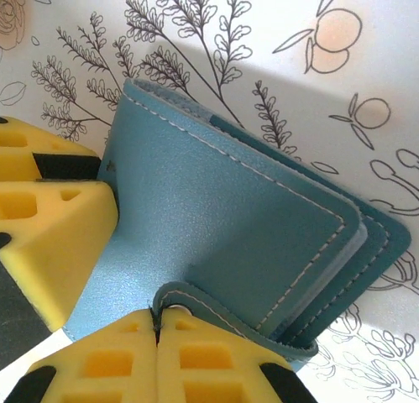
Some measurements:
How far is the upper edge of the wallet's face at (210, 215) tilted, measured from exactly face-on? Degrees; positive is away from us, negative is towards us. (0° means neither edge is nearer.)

-19

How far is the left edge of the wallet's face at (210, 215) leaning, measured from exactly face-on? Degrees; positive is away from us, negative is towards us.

24

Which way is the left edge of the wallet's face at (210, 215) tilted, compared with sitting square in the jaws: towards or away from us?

away from us

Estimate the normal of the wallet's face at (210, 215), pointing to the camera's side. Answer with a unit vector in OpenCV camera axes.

(-0.39, 0.26, -0.88)

